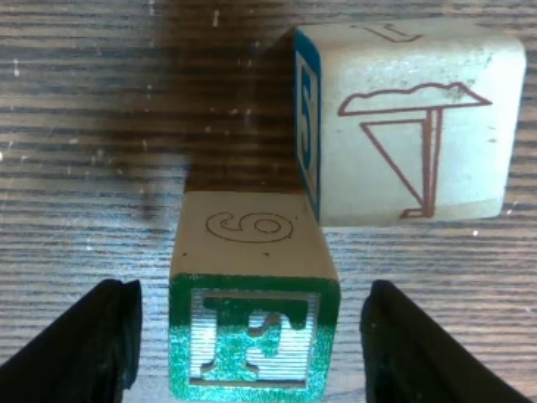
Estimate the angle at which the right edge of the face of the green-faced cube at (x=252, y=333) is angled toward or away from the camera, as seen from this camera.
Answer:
3 degrees away from the camera
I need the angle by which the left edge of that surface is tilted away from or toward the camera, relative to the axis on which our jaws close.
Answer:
1 degree toward the camera
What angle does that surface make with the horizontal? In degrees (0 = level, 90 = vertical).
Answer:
3 degrees
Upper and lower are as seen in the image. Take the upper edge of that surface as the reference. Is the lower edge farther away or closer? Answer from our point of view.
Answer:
Farther away
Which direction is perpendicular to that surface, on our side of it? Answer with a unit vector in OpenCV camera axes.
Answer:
x=0.07, y=0.42, z=-0.90
